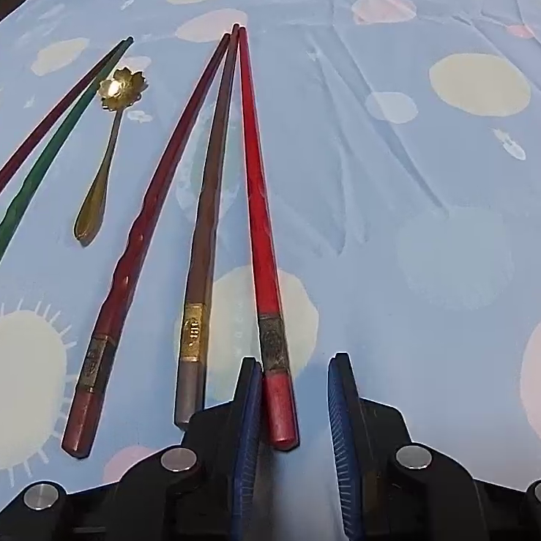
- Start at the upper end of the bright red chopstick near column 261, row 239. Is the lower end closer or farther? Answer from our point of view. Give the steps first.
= Ends: lower column 286, row 451; upper column 242, row 28
Axis, upper to lower (right, down, forward): (0.09, 0.82, -0.57)
Result: closer
